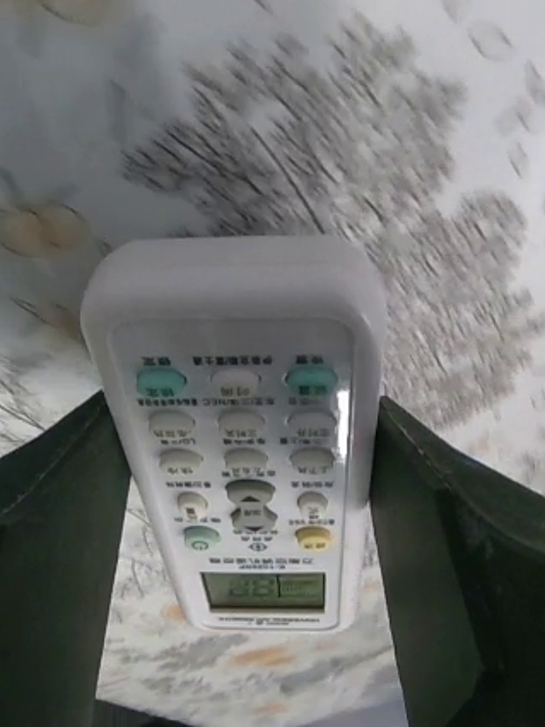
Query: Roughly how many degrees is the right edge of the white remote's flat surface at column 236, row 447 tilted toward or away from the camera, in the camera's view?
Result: Toward the camera by 4 degrees
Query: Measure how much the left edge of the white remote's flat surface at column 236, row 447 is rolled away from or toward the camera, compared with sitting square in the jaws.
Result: Away from the camera by 1 degree
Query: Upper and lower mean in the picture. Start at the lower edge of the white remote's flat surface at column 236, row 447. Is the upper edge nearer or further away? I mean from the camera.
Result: Nearer
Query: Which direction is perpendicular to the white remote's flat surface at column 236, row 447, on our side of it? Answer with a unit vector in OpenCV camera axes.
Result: [0.00, 0.75, -0.67]
